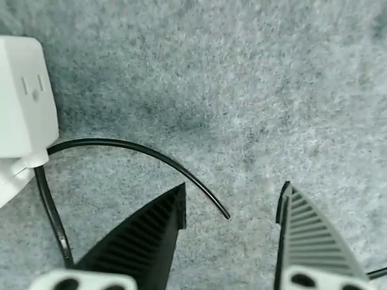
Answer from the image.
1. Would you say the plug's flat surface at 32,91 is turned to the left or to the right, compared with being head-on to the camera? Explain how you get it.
Normal (right, down, forward): x=1.00, y=-0.03, z=-0.08
Result: to the right
